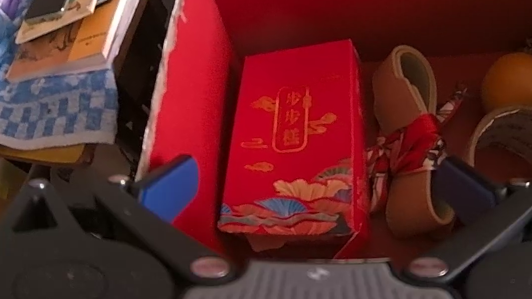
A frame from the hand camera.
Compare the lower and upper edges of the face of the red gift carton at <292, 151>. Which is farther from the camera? Upper
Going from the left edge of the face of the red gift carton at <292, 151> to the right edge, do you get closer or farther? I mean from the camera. Closer
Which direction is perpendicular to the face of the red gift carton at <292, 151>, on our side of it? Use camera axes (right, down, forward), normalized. [-0.37, -0.34, -0.86]
